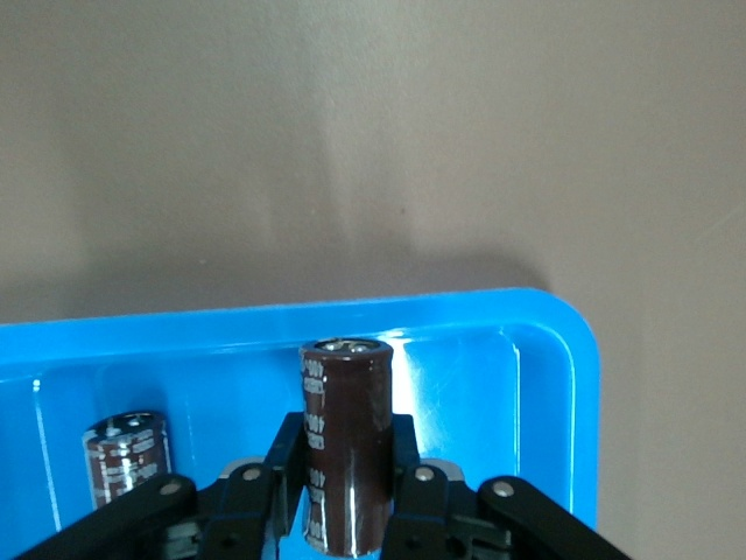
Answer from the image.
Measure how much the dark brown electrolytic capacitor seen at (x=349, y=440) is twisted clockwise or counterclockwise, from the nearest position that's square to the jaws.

CW by 2 degrees

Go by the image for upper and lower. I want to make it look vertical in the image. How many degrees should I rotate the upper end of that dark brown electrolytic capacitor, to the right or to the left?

turn it left by 1 degree

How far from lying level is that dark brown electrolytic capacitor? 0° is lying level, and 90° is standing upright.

5 degrees

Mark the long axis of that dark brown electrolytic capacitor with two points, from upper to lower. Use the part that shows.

(x=351, y=338) and (x=347, y=556)

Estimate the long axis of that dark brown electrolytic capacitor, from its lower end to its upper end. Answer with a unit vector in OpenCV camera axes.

(0.02, -1.00, -0.04)

